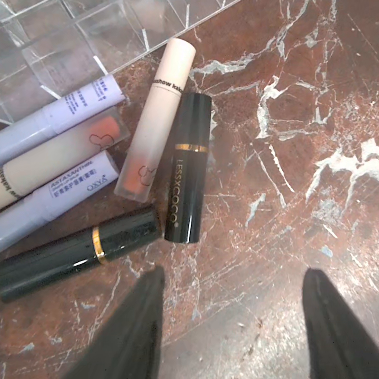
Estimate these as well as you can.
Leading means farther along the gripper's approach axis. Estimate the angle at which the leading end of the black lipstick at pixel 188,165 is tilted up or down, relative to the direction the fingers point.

50 degrees up

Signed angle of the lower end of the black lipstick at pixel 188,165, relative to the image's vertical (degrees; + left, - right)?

5

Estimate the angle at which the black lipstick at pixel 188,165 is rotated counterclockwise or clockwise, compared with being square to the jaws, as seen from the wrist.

4 degrees clockwise

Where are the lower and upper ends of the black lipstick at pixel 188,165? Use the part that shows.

182,243 and 194,93

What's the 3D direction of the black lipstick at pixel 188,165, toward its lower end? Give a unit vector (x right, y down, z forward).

x=-0.07, y=1.00, z=0.00

